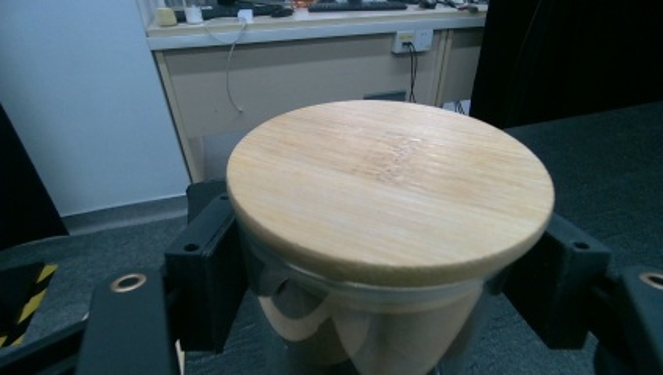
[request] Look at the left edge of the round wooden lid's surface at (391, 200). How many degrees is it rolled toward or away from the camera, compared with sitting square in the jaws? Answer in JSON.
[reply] {"direction": "toward", "degrees": 1}
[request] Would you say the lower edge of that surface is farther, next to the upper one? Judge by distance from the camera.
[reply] no
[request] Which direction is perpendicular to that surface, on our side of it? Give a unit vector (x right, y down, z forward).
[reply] [0.02, -0.80, -0.61]
